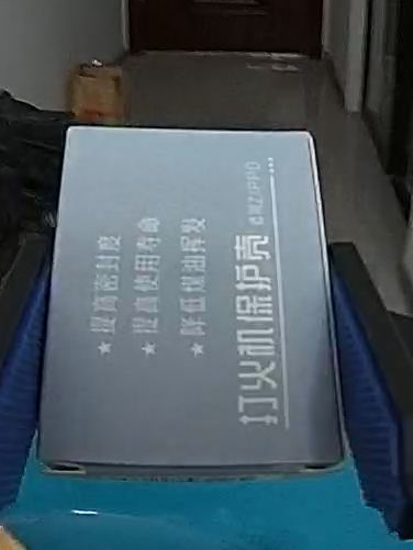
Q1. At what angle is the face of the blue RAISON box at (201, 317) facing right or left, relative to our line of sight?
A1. 3° right.

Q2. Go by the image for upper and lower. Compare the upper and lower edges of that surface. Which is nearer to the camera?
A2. The lower edge.

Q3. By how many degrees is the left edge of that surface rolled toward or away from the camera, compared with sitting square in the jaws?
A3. 2° toward the camera.

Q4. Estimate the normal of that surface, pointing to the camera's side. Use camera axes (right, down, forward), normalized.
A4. x=0.06, y=-0.40, z=-0.92

